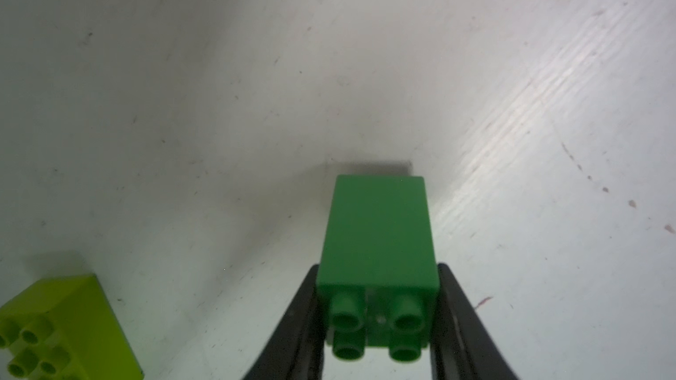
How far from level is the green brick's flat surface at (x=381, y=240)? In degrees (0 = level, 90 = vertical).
77 degrees
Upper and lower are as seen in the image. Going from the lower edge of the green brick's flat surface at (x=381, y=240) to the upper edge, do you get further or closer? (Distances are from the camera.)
further
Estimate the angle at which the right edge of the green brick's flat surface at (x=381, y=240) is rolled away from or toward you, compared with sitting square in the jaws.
2 degrees away
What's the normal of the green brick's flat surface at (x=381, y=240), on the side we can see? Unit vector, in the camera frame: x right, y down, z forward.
x=-0.06, y=-0.72, z=-0.69
